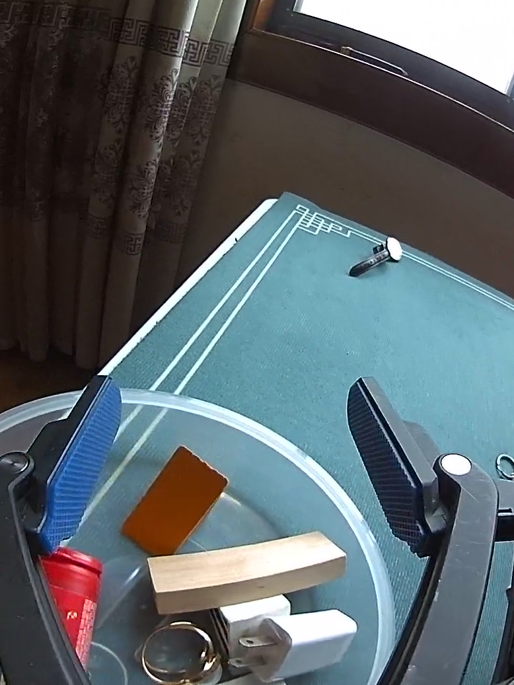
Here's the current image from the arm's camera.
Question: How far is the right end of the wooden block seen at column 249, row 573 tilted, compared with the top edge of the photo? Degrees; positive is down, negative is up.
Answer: -11

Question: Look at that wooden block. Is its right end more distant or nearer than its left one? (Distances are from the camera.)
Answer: More distant

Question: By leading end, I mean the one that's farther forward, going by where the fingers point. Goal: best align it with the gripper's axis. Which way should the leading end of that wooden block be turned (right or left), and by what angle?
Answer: Turn it left by 75 degrees

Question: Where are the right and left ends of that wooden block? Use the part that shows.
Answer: column 343, row 549 and column 152, row 587

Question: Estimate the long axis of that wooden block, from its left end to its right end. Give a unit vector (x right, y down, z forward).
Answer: x=0.94, y=-0.06, z=0.33

